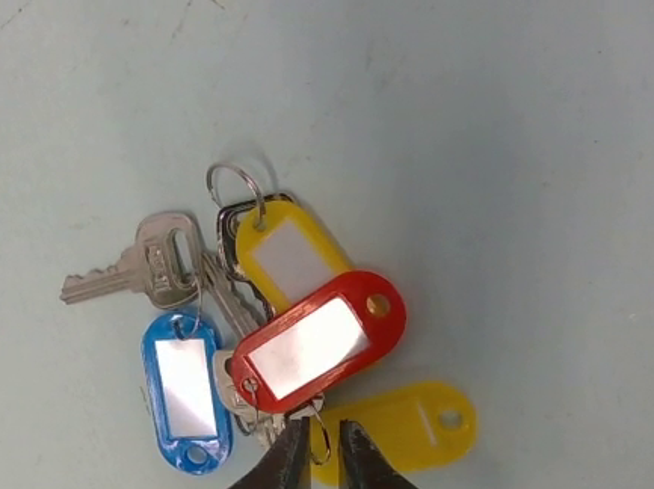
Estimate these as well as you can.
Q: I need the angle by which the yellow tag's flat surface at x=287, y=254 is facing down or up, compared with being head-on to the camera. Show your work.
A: Normal (right, down, forward): (-0.29, 0.04, -0.96)
Result: 4° down
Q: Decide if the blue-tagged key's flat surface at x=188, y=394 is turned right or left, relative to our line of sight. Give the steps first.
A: Normal (right, down, forward): (-0.25, 0.10, -0.96)
Result: left
